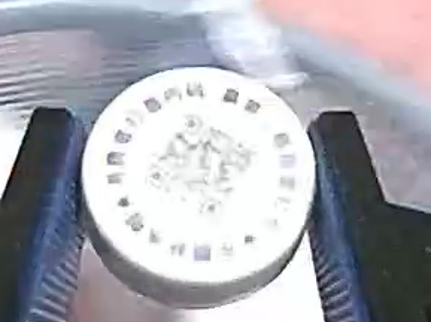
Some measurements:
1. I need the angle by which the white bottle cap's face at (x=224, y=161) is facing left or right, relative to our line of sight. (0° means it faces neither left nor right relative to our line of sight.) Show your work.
Normal (right, down, forward): x=0.09, y=-0.32, z=-0.94
Result: 6 deg right.
